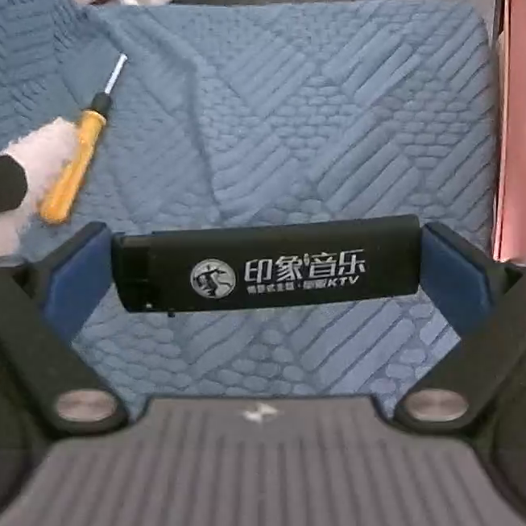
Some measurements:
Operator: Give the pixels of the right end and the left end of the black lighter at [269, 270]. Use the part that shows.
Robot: [426, 254] and [112, 278]
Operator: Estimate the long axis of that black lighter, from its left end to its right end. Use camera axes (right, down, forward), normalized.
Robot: [1.00, -0.08, 0.00]
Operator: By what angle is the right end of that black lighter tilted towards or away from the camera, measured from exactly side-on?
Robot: 1° away from the camera
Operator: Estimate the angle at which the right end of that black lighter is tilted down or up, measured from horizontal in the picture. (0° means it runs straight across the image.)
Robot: 4° up
